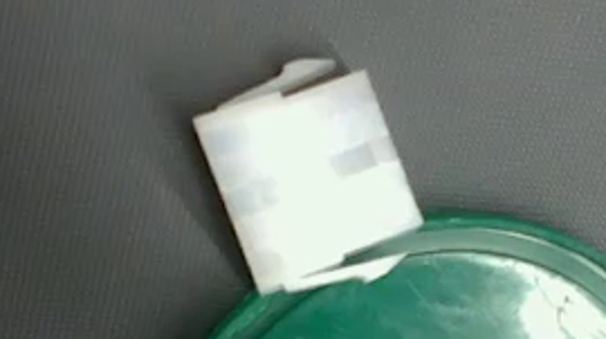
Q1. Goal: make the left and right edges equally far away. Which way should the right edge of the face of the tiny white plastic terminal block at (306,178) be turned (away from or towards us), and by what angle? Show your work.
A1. Normal (right, down, forward): [0.04, 0.13, -0.99]
Result: Turn it towards us by 3°.

